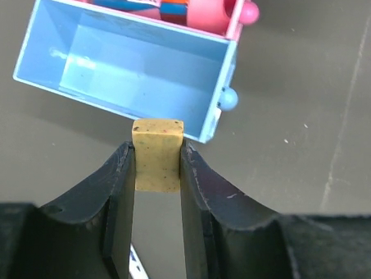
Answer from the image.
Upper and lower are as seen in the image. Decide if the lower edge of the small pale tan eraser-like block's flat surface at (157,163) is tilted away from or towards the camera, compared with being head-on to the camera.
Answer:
Away from the camera
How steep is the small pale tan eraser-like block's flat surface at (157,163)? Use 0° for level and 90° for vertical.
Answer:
32 degrees
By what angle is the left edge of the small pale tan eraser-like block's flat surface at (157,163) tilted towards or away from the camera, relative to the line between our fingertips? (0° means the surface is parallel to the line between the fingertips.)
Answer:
1 degree away from the camera
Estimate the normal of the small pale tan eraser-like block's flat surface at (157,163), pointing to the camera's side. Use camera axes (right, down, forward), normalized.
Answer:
x=0.05, y=0.49, z=-0.87
